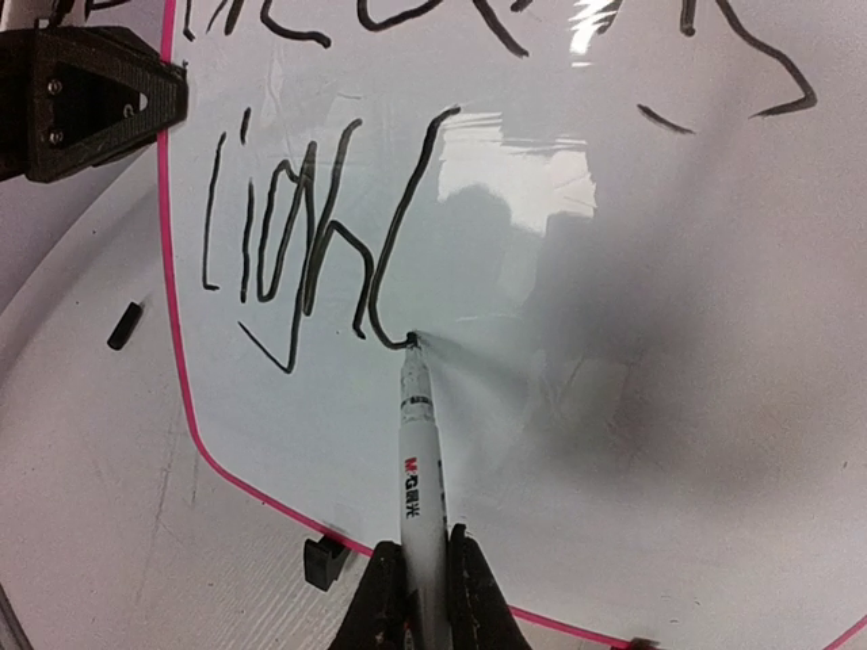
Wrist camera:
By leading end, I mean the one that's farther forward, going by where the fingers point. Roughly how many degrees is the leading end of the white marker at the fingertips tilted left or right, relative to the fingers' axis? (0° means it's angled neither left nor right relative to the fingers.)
Left by 3 degrees.
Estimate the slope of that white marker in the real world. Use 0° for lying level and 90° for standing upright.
19 degrees.
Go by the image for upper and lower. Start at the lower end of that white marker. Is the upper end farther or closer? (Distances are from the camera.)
Farther.
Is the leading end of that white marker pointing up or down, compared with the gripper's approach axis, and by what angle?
Up by 14 degrees.
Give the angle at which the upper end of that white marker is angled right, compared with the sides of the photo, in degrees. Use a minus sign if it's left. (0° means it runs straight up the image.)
-4
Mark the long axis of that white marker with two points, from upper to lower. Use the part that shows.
(413, 345) and (432, 649)
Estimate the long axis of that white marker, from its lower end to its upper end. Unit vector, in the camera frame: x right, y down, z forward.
[-0.07, -0.65, 0.75]
